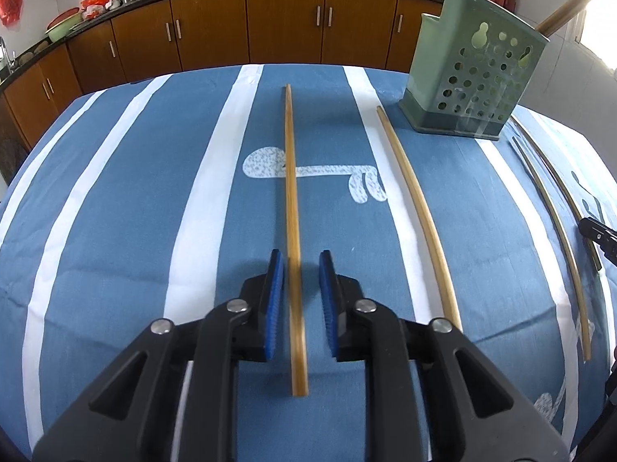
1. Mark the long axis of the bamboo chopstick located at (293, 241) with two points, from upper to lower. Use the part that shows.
(287, 84) and (301, 396)
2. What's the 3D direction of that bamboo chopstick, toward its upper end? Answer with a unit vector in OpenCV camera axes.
[-0.07, -0.86, 0.51]
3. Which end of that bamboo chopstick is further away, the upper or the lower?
Upper.
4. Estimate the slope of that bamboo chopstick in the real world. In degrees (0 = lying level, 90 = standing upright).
0°.
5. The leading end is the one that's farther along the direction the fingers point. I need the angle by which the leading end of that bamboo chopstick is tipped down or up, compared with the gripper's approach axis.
Up by 36°.
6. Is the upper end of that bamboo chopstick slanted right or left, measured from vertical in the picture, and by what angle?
Left by 2°.
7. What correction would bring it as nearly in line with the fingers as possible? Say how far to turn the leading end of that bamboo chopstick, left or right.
Turn it right by 4°.
